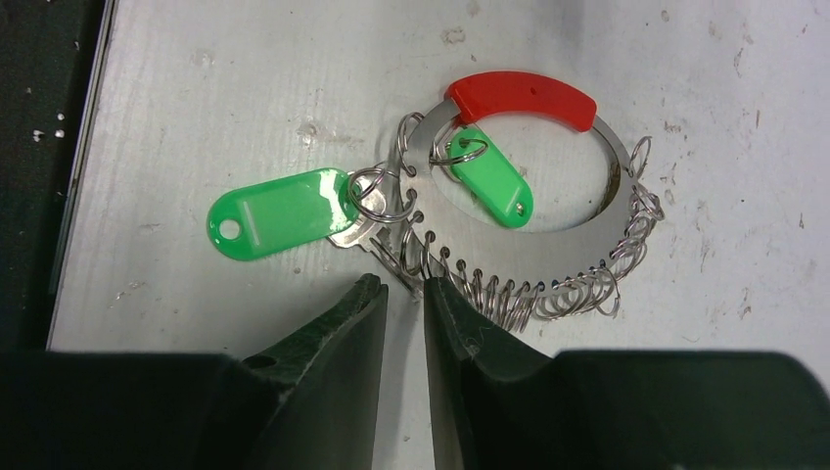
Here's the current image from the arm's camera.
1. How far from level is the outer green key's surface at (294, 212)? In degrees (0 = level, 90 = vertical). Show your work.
Normal (right, down, forward): x=0.48, y=0.00, z=-0.88
Up: x=0.46, y=0.00, z=-0.89
Result: 1°.
